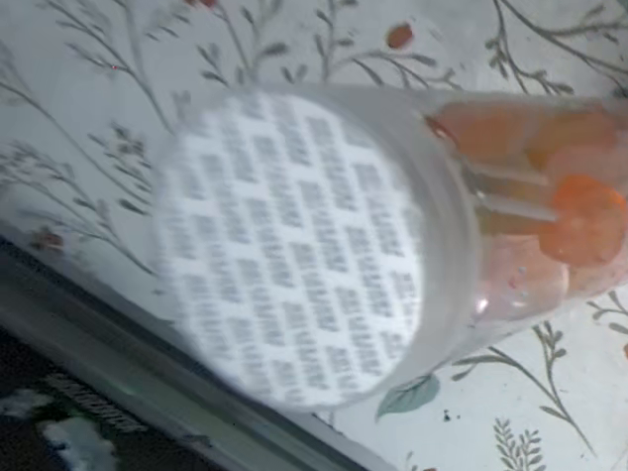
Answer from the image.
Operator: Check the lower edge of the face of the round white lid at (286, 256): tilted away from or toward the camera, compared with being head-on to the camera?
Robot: away
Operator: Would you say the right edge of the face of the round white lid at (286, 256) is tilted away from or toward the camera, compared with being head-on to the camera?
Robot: toward
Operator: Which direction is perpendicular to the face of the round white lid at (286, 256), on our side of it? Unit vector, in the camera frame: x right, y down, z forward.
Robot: [-0.75, 0.17, -0.63]
